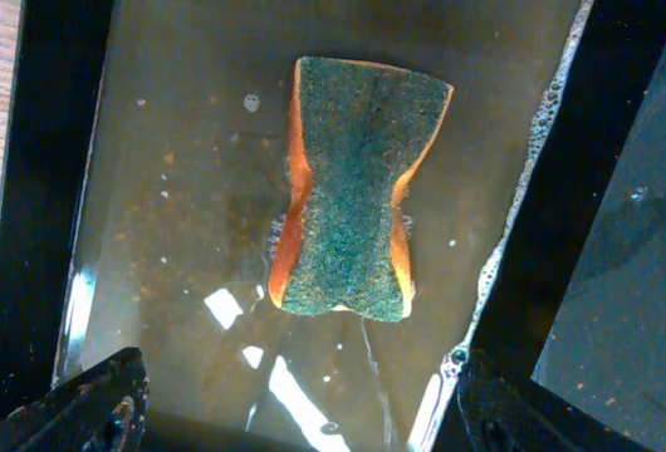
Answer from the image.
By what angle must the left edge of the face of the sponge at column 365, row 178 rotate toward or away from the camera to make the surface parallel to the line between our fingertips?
turn it toward the camera by 1°
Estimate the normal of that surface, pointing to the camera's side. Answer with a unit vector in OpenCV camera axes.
(0.05, 0.17, -0.98)
